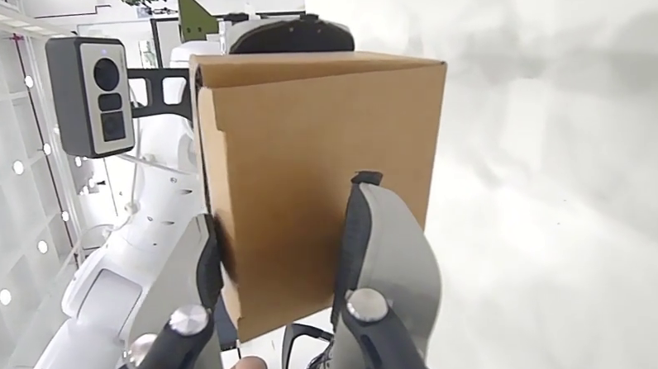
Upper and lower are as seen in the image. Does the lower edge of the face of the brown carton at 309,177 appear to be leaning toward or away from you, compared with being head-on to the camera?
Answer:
away from me
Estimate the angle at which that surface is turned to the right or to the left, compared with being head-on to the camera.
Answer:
to the right by 28 degrees
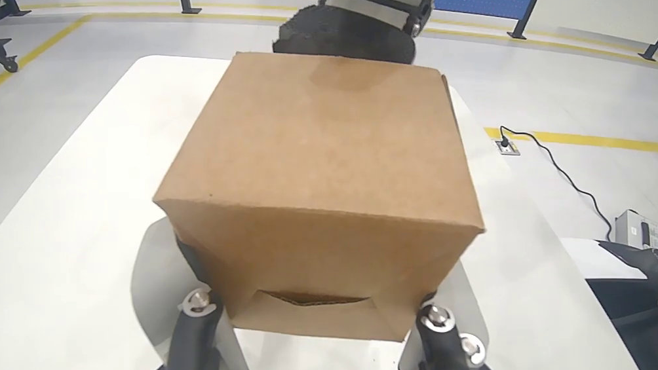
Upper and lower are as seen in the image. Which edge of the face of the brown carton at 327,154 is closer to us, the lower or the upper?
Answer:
the lower edge
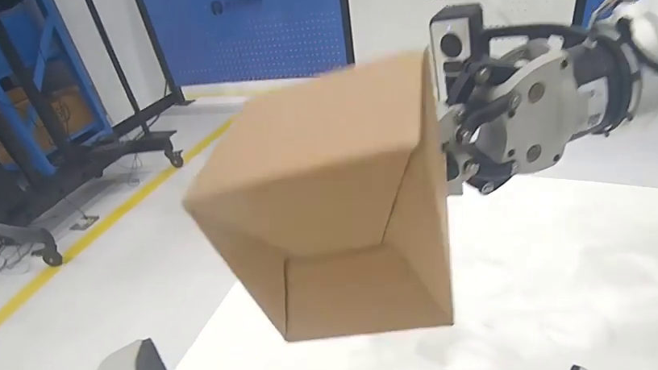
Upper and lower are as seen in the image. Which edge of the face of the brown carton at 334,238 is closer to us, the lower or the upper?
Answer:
the upper edge
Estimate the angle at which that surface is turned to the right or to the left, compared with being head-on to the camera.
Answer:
to the left by 11 degrees
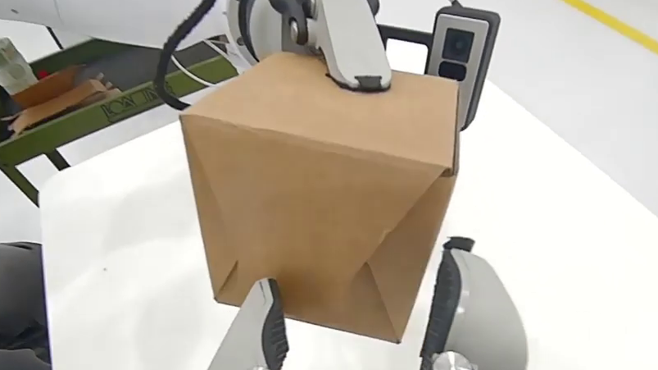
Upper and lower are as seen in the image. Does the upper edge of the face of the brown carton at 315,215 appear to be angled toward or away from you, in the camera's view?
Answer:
toward me
